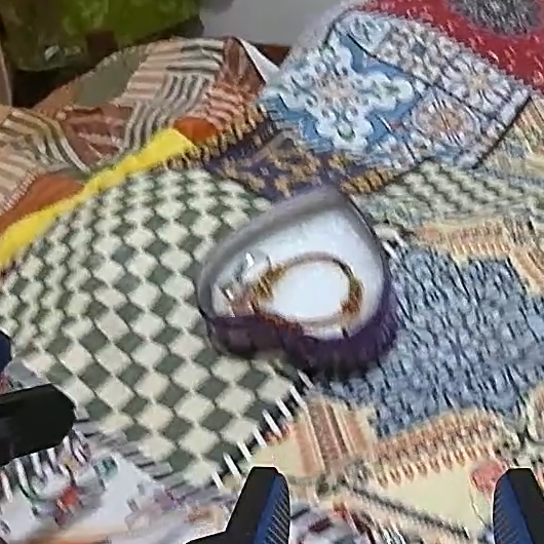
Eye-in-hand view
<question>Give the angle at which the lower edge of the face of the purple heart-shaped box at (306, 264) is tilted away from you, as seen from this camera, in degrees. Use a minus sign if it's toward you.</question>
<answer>-45</answer>
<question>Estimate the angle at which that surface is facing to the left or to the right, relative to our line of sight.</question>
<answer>11 deg left.</answer>
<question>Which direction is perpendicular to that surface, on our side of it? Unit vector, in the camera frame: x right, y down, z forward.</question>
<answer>[-0.18, -0.69, -0.70]</answer>
